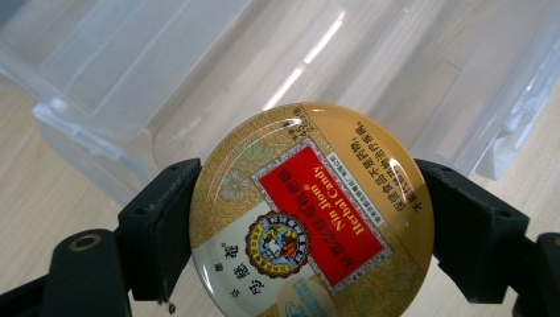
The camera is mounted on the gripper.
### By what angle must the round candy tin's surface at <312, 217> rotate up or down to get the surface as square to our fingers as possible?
Turn it down by 25°.

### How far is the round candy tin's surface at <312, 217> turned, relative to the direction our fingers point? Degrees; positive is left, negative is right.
1

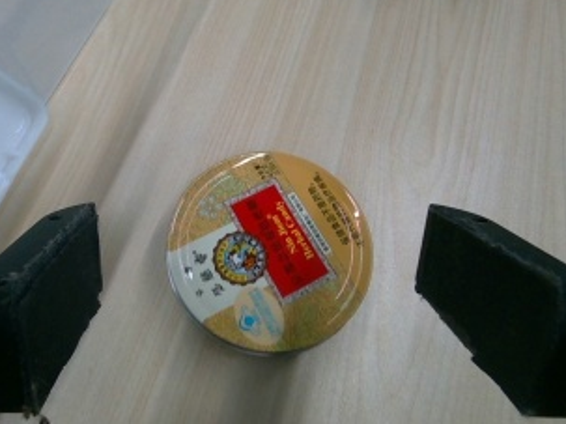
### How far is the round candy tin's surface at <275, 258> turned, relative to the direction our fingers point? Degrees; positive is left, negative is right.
-2

